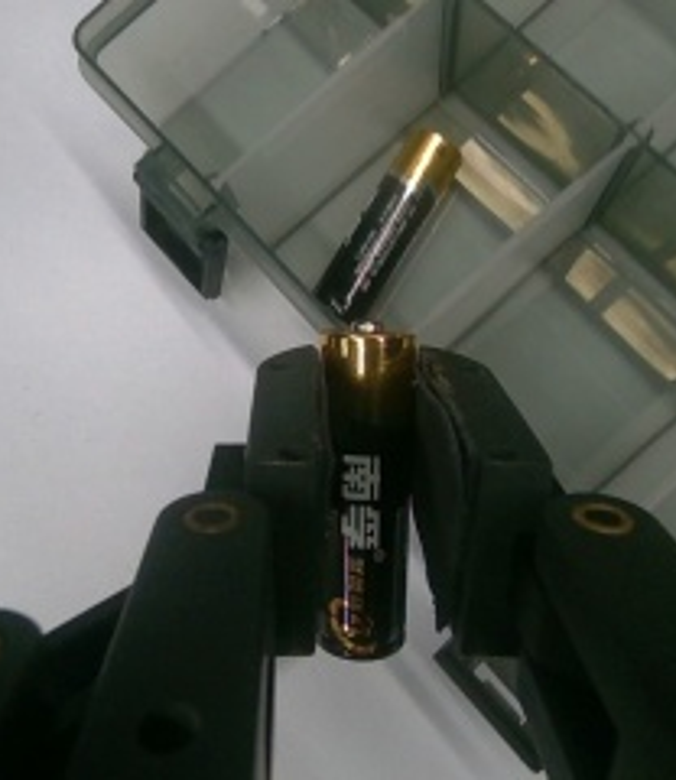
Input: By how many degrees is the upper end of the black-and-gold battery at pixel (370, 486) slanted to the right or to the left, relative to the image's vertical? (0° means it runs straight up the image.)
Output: to the right by 2°
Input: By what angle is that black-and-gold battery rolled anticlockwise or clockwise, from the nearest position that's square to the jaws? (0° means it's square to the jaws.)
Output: 0°
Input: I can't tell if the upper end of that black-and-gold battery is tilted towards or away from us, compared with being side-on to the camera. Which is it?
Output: towards us
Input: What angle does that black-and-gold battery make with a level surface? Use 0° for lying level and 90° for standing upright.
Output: 19°
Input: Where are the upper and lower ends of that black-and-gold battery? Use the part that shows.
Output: (375, 323) and (365, 658)
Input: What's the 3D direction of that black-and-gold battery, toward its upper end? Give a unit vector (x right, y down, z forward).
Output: x=0.02, y=-0.98, z=-0.19
